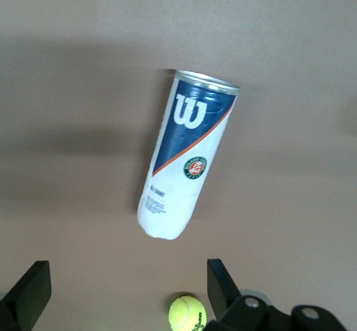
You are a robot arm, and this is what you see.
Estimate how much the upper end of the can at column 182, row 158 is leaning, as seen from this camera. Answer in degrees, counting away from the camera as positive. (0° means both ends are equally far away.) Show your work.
Ends: upper column 211, row 76; lower column 155, row 238
Axis, lower to upper (right, down, forward): (0.30, -0.88, -0.38)
Result: -23
